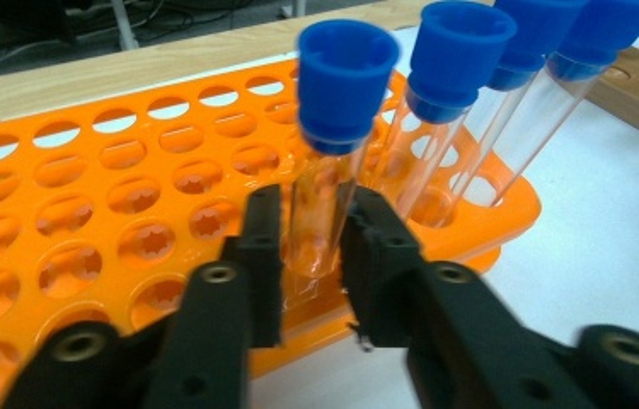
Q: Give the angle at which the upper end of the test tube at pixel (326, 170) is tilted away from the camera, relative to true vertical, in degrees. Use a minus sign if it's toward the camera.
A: -2
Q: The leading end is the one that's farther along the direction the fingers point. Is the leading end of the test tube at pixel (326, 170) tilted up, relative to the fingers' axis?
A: No.
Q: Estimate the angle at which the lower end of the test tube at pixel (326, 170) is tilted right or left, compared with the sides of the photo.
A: Left by 12 degrees.
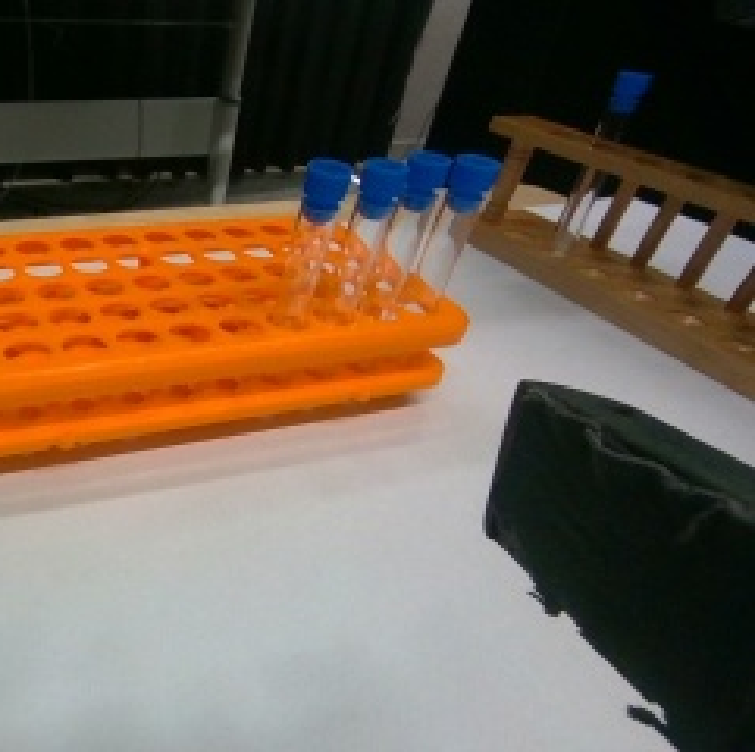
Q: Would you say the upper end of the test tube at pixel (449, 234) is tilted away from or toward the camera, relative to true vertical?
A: Toward.
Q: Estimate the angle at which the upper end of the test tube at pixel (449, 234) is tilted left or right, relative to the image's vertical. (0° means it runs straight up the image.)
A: Right by 22 degrees.
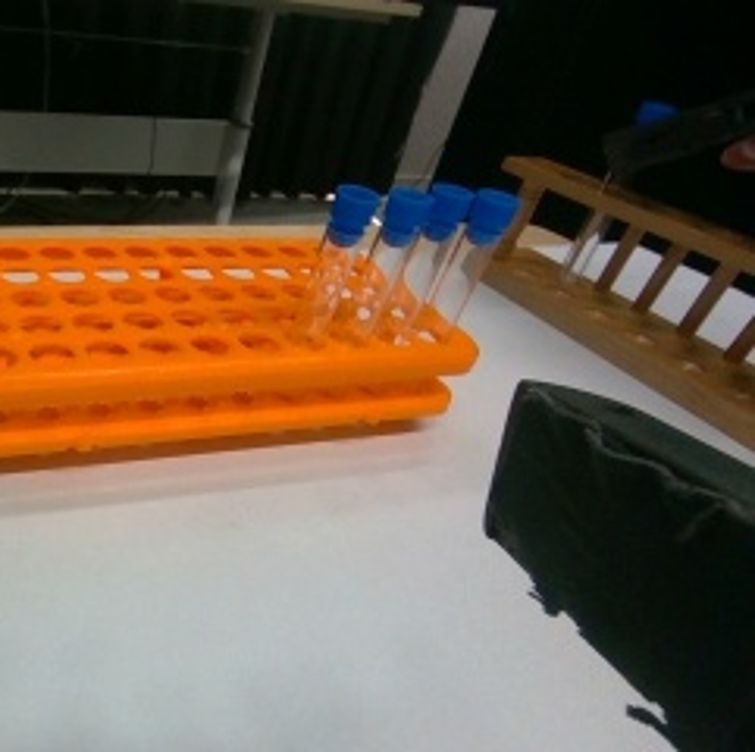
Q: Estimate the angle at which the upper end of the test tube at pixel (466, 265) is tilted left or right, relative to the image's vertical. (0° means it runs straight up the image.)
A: Right by 25 degrees.
